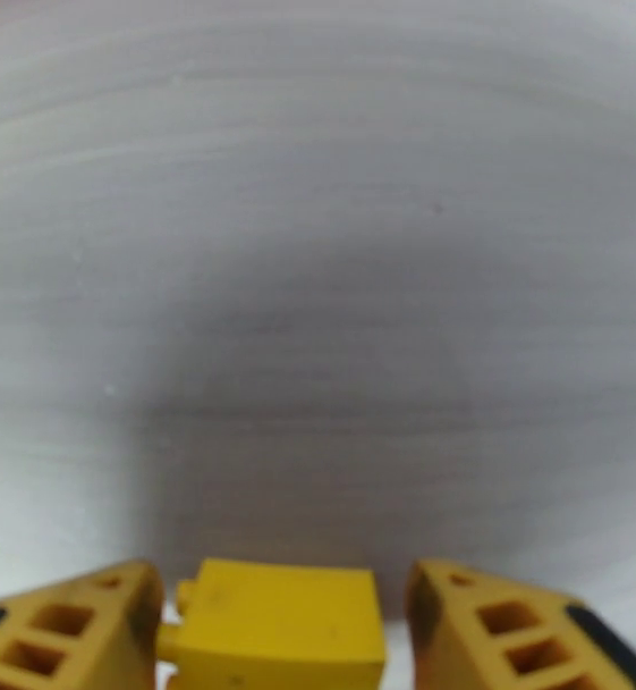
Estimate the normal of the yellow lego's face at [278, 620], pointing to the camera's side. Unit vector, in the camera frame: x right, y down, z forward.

[0.06, -0.99, -0.13]

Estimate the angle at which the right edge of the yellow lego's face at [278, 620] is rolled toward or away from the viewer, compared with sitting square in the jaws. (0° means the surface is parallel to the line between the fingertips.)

away by 4°

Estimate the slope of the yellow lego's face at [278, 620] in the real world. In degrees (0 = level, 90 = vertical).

89°

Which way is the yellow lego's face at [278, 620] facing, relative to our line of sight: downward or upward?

up

